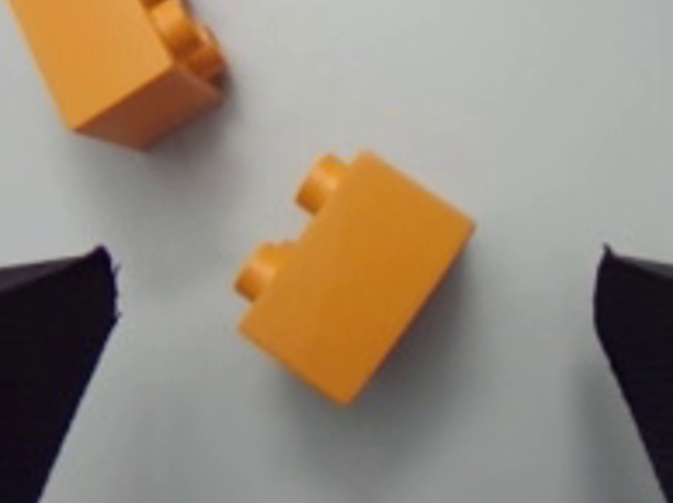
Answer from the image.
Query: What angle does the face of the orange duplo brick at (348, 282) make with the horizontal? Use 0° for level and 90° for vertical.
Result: 5 degrees
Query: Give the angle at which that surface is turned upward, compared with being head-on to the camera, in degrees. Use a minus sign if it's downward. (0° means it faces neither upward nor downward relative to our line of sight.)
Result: -5
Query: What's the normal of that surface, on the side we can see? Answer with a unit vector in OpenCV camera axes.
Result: (-0.02, 0.04, -1.00)
